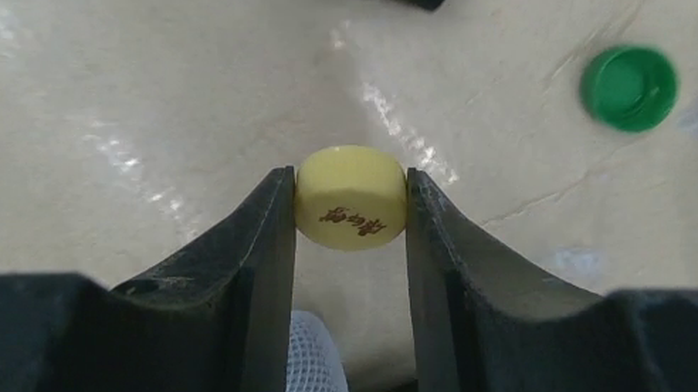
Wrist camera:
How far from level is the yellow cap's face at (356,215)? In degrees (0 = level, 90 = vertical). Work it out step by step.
Normal (right, down, forward): [0.00, 0.80, -0.60]
Up: [0.11, 0.31, -0.95]
Result: 35 degrees
